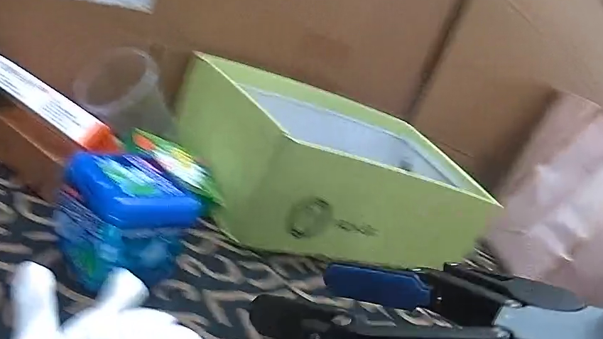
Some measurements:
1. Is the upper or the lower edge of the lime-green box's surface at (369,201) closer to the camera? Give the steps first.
Normal (right, down, forward): (0.46, 0.54, -0.71)
Result: upper
